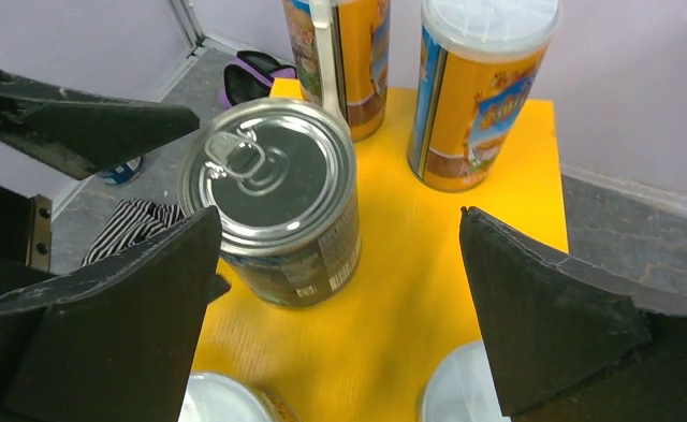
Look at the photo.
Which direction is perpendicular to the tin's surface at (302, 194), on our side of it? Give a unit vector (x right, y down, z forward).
[-0.07, -0.38, -0.92]
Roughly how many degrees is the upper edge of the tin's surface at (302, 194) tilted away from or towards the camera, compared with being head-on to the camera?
away by 25 degrees
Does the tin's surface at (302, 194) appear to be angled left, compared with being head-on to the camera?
yes
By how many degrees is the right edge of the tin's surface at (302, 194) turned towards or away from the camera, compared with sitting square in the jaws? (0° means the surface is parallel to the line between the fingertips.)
towards by 5 degrees
